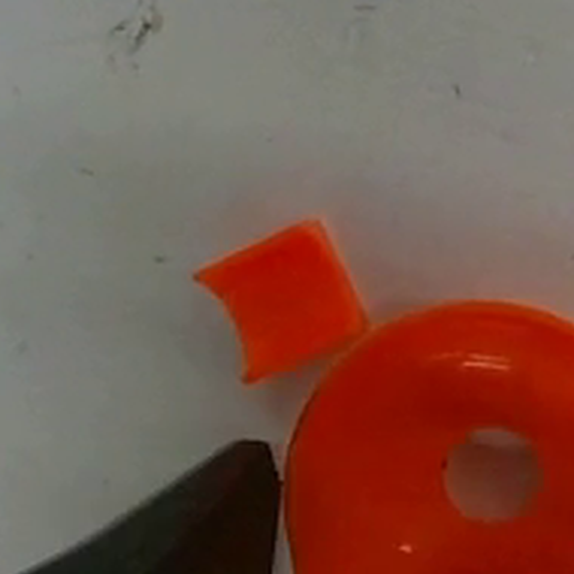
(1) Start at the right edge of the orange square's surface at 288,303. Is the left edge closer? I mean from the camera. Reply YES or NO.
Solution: NO
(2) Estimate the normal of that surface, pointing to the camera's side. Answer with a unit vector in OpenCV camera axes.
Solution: x=-0.28, y=0.05, z=-0.96
